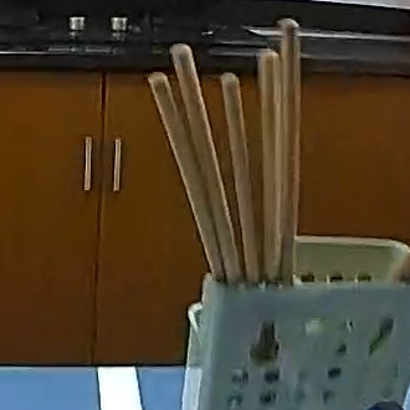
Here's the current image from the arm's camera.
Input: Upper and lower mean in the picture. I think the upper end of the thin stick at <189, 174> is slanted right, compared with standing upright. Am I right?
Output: Nope.
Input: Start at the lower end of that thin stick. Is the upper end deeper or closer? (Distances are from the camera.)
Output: Closer.
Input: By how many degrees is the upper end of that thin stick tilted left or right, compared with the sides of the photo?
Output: 17 deg left.
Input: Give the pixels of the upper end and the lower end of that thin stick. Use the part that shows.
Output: <158, 71> and <219, 277>
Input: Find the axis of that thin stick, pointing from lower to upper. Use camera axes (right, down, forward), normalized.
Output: (-0.23, -0.79, -0.56)
